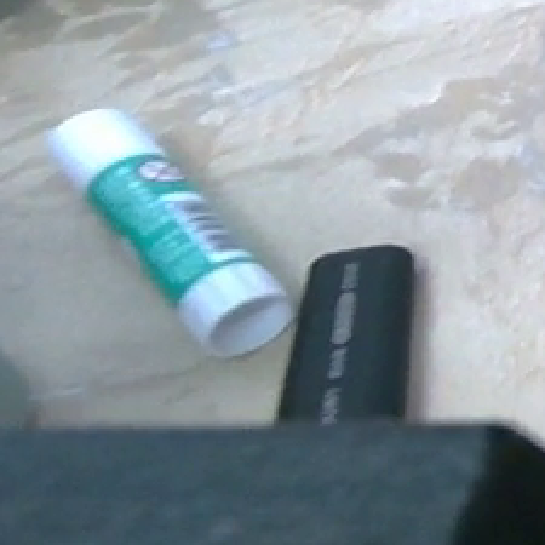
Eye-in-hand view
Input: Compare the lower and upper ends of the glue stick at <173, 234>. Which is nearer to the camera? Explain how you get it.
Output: Ends: upper <76, 116>; lower <262, 344>
Axis, lower to upper (right, down, forward): (-0.46, -0.64, 0.61)
Result: lower
